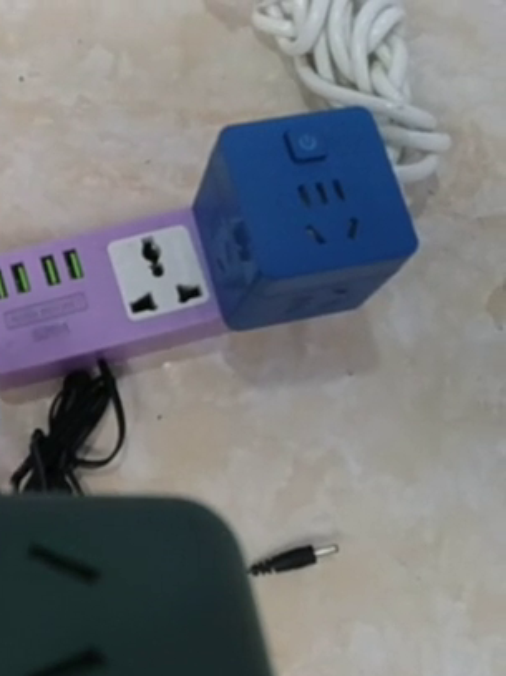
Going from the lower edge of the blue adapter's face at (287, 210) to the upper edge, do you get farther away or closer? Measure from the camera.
farther away

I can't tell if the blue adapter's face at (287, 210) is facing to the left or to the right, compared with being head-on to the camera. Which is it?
right

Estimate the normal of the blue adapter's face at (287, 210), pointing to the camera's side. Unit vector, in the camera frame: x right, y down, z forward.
[0.27, -0.24, -0.93]

